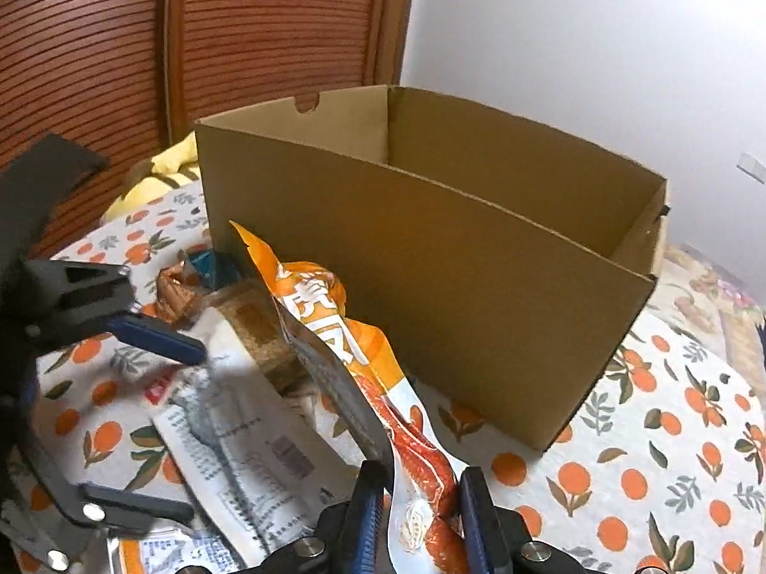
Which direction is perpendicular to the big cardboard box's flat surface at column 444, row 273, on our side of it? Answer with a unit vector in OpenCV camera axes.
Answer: x=-0.61, y=0.47, z=-0.63
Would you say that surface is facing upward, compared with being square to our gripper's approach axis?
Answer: No
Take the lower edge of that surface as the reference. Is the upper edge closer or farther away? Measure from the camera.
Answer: Closer
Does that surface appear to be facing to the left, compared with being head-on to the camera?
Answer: Yes
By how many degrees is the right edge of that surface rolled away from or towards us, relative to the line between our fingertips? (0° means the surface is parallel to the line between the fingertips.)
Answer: 34° towards
